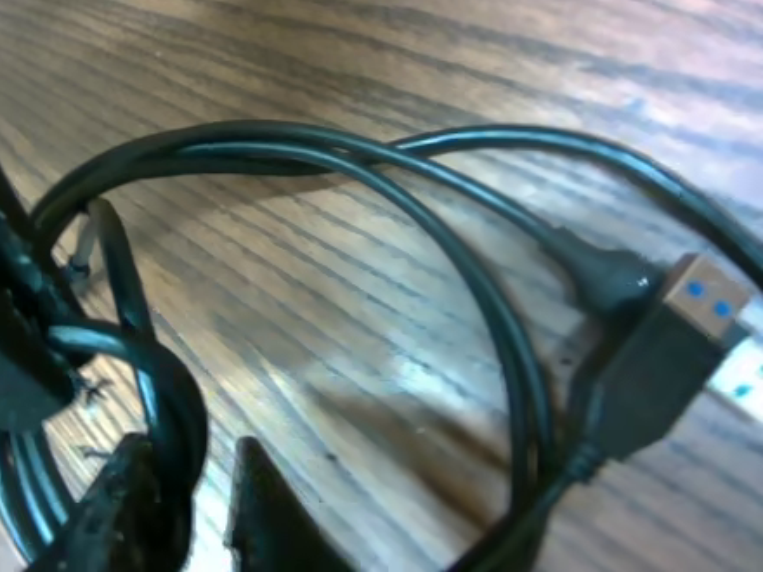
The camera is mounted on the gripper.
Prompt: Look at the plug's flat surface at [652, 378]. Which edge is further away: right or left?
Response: The right edge

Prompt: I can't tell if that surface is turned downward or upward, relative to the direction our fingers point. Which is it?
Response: Upward

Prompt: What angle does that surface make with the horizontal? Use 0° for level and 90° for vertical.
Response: 24°

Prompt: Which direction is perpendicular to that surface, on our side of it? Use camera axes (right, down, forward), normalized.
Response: [0.21, -0.07, -0.97]

